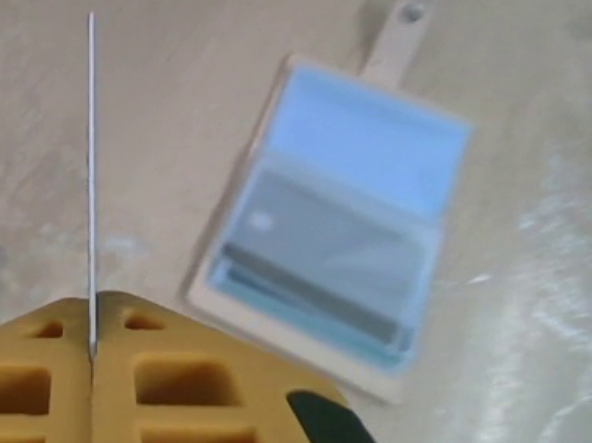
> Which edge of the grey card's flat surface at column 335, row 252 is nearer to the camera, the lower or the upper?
the lower edge
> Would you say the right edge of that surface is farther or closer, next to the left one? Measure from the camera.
farther
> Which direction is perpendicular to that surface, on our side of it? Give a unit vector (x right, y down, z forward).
x=0.26, y=-0.31, z=-0.92
